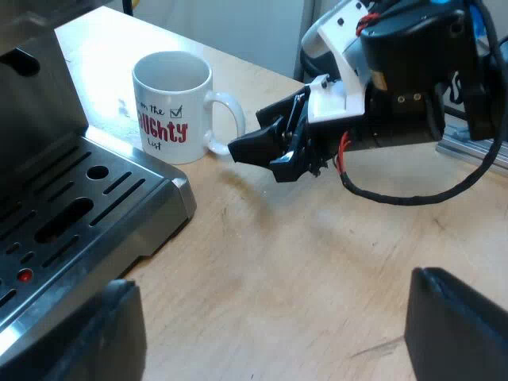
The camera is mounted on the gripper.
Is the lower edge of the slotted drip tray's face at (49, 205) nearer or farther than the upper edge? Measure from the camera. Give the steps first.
Normal (right, down, forward): x=0.07, y=-0.70, z=-0.71
Result: Nearer.

